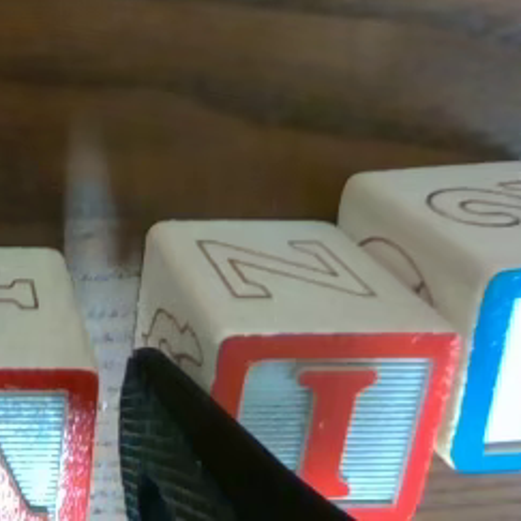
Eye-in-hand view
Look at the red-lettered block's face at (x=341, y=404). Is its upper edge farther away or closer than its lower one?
closer
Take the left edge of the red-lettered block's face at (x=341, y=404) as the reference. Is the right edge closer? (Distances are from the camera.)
no
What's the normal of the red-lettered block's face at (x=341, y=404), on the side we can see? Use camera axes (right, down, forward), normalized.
[0.40, 0.41, -0.82]
